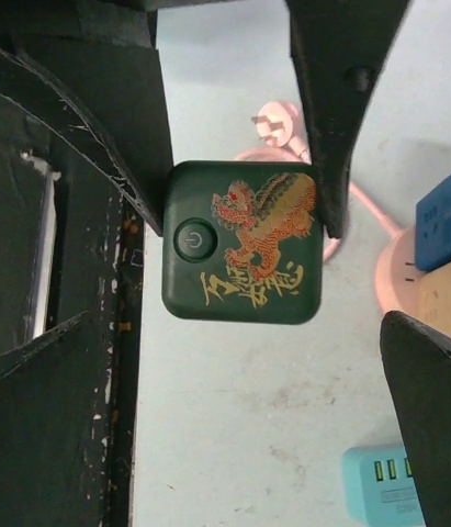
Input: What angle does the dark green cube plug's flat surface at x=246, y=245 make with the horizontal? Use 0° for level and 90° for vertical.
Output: 23 deg.
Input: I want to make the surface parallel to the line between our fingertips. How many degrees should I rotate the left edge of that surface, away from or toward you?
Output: Turn it toward me by 6 deg.
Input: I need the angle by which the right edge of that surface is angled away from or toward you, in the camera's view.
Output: Toward by 6 deg.
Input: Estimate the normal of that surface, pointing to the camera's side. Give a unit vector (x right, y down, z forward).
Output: x=-0.14, y=0.03, z=-0.99
